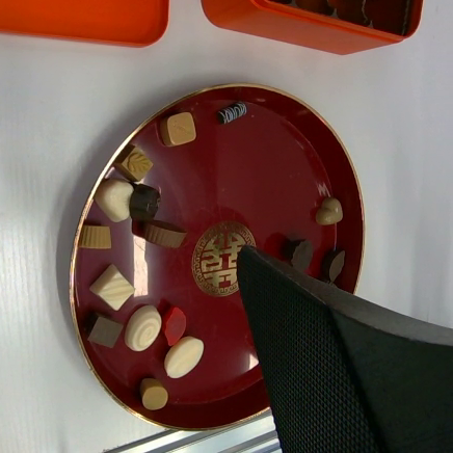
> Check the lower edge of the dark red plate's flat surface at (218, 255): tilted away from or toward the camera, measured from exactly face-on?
Away from the camera
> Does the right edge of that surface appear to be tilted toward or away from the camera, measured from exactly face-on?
Away from the camera
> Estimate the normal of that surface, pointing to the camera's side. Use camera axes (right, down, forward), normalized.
[0.61, 0.18, -0.78]
